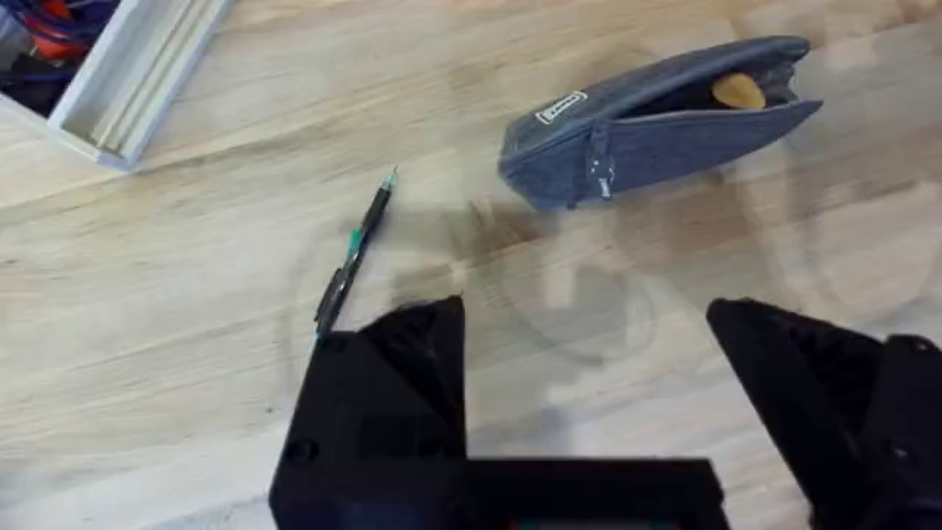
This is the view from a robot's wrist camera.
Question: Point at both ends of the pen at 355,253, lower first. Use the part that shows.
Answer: 313,341 and 396,167

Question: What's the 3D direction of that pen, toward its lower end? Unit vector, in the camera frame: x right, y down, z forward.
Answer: [-0.42, 0.91, -0.05]

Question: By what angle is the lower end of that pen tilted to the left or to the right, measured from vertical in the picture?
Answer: Left by 25 degrees

